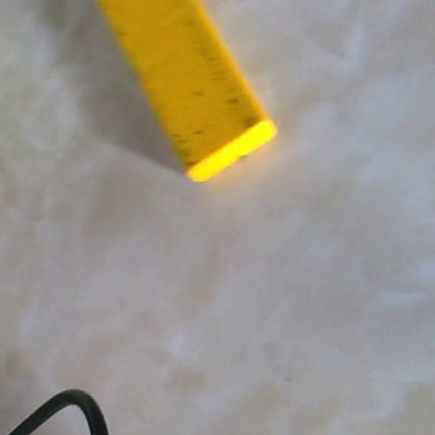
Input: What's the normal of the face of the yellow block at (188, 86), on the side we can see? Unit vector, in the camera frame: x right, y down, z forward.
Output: [-0.31, -0.15, -0.94]
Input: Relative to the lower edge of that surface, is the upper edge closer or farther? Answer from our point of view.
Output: farther
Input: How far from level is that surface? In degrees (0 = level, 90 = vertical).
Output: 1 deg
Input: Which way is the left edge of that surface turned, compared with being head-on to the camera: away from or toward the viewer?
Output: away
